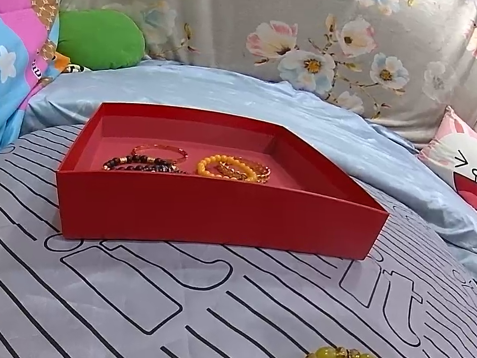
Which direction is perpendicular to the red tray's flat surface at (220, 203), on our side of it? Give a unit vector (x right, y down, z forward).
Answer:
[0.24, 0.44, -0.86]
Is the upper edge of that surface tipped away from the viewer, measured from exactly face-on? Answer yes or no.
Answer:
no
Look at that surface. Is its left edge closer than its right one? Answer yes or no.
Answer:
yes
